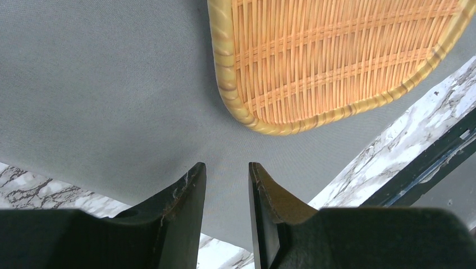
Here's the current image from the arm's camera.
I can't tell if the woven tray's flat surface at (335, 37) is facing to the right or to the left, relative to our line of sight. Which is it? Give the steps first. Normal (right, down, forward): [0.34, 0.47, -0.82]
Result: right
